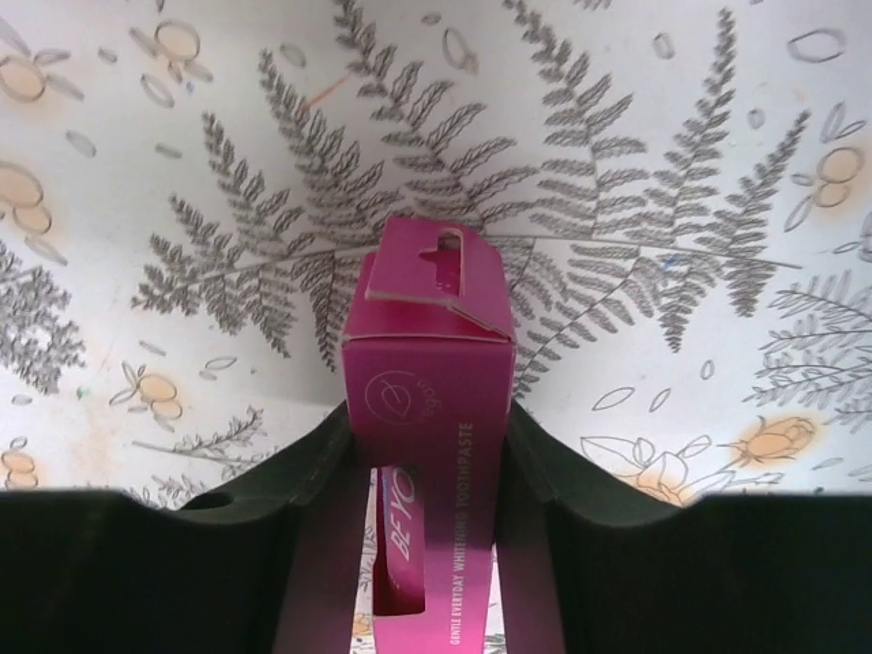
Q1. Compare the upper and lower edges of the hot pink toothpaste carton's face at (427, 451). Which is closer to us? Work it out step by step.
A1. Normal (right, down, forward): (-0.04, 0.56, -0.83)
Result: The upper edge.

